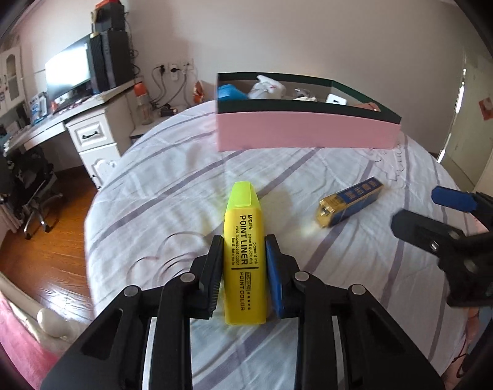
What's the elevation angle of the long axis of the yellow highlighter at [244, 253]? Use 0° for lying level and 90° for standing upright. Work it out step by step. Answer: Ends: upper [241, 181]; lower [248, 324]
Axis, lower to upper (right, down, forward): [-0.05, -0.80, 0.59]
Up: [0.01, -0.72, -0.69]
Result: 10°
